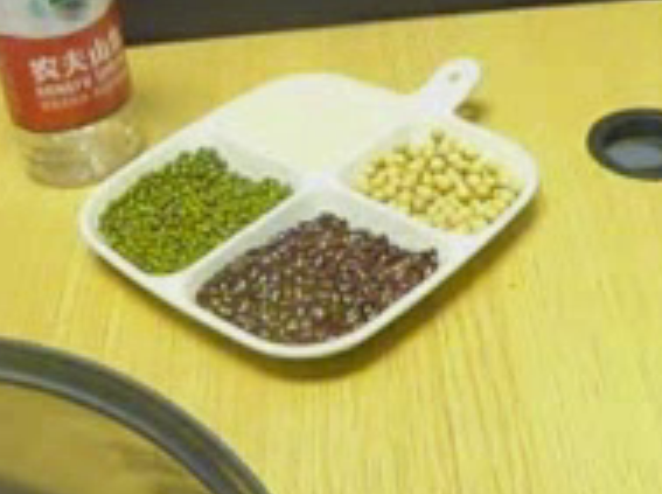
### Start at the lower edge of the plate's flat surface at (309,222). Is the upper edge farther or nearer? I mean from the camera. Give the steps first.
Normal (right, down, forward): [-0.16, -0.73, -0.67]
Result: farther

